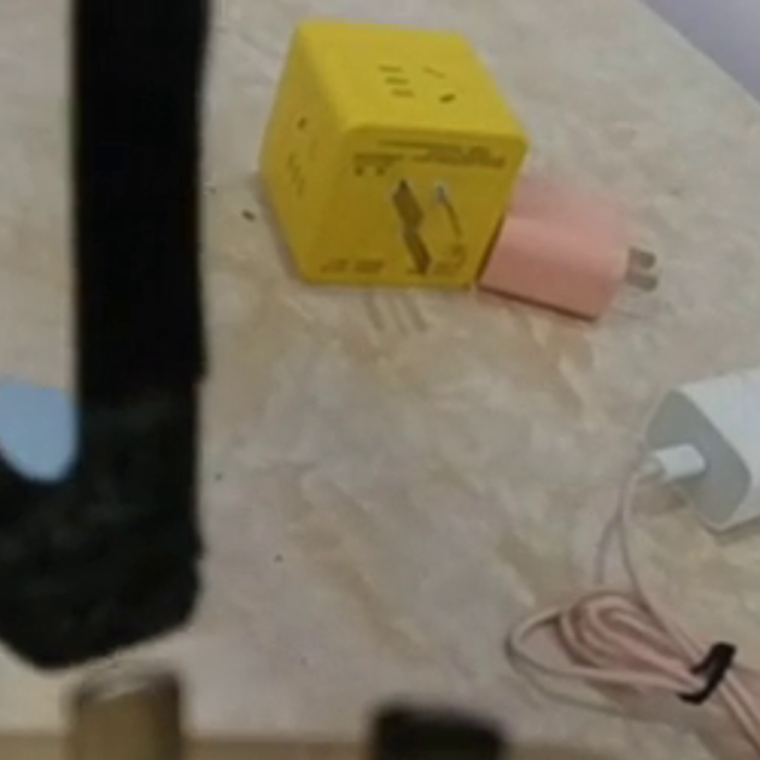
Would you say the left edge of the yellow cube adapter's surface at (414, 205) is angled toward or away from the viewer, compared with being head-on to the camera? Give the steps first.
Normal (right, down, forward): [0.24, 0.67, -0.70]
Result: Toward the viewer

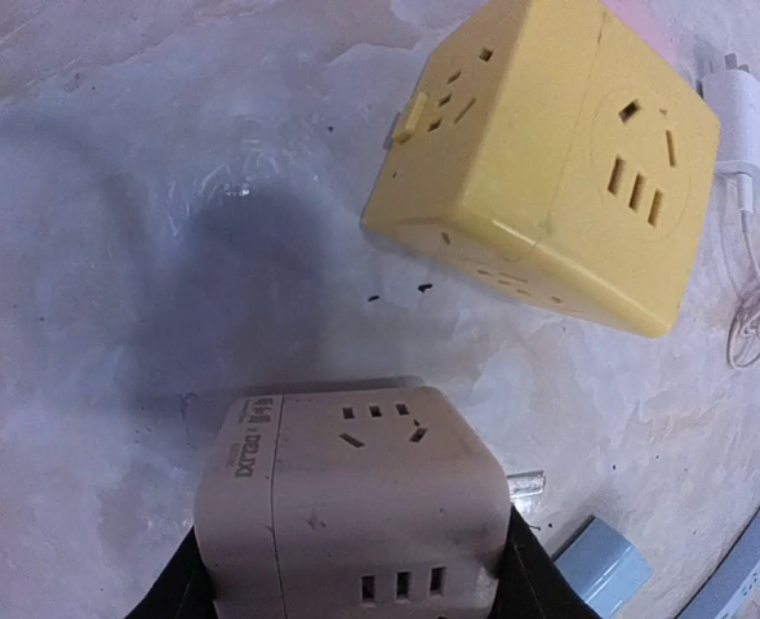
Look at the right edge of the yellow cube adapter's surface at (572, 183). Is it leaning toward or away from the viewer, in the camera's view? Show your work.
Normal (right, down, forward): [0.27, 0.17, -0.95]
Result: Away from the viewer

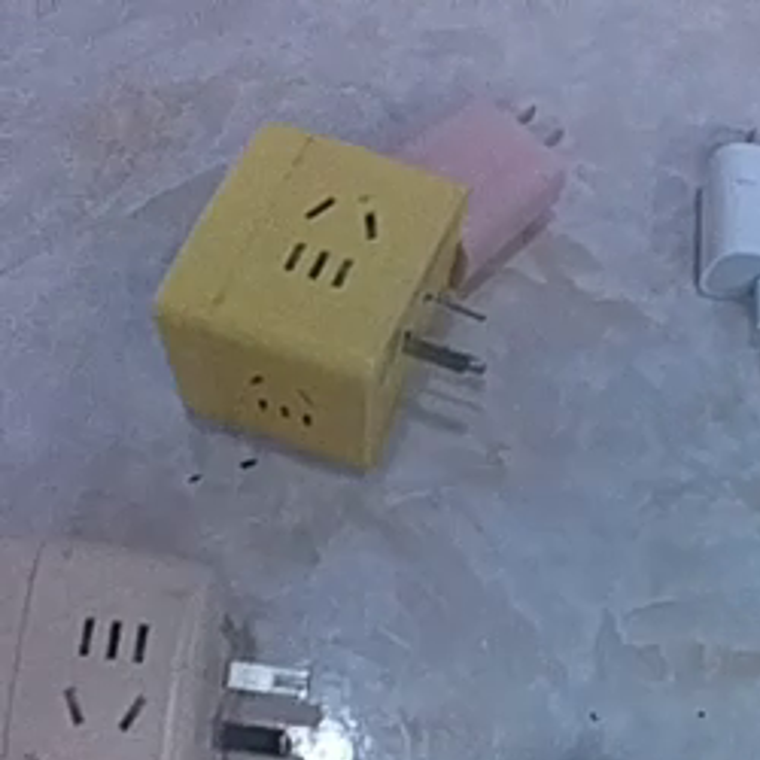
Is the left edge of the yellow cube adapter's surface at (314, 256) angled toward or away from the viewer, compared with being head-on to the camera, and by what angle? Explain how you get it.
Normal (right, down, forward): [0.01, -0.42, -0.91]
Result: Away from the viewer by 3°

